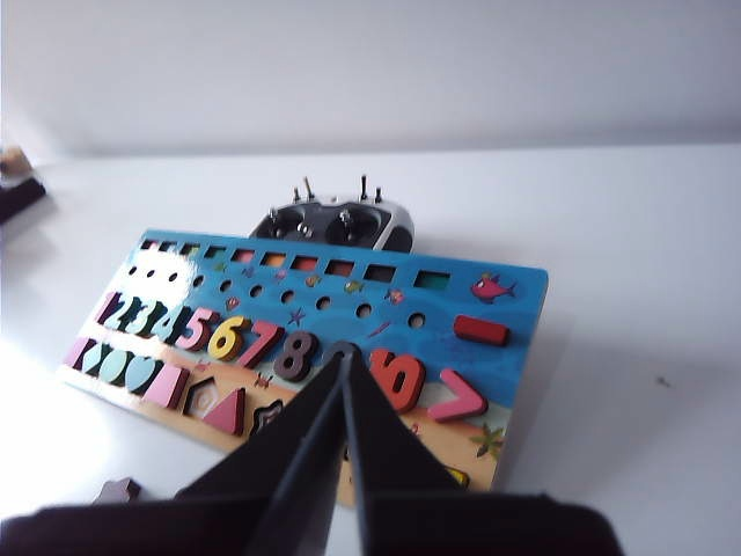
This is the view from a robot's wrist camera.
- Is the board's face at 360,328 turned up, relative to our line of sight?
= Yes.
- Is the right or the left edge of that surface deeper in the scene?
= The left edge.
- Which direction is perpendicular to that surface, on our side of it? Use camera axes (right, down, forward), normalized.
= (-0.32, -0.52, -0.79)
